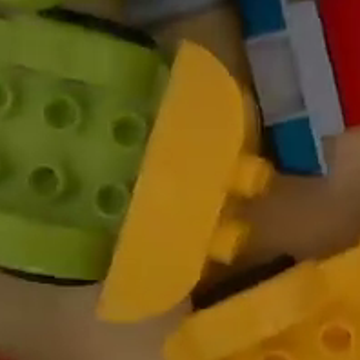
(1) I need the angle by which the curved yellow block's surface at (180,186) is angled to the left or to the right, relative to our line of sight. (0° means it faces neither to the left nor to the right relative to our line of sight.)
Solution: Left by 14°
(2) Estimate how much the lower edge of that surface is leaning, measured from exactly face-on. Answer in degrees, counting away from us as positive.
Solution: 1
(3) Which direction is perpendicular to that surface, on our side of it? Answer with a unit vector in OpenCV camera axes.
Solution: [-0.24, 0.00, -0.97]
